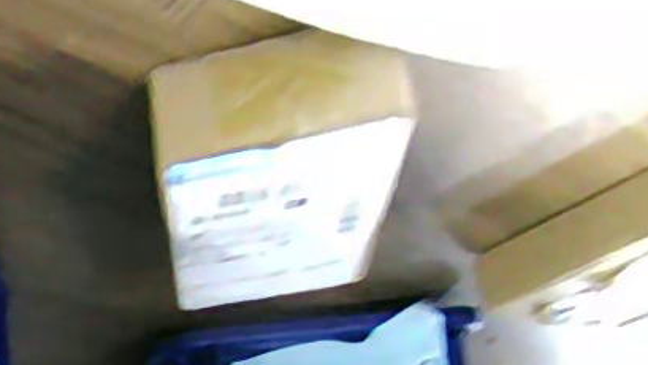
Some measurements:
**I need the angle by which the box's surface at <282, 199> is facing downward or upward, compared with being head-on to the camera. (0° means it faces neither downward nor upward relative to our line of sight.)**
Downward by 62 deg

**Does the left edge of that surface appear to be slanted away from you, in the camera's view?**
No

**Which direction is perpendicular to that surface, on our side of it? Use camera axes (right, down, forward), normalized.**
(0.24, 0.86, -0.46)

